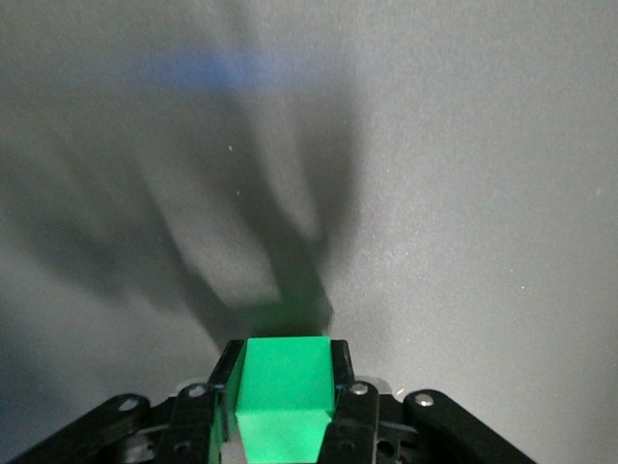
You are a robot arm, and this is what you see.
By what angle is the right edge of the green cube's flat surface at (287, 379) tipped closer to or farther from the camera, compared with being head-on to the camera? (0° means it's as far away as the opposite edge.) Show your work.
Normal (right, down, forward): x=-0.04, y=-0.85, z=-0.53
Result: Closer to the camera by 5 degrees.
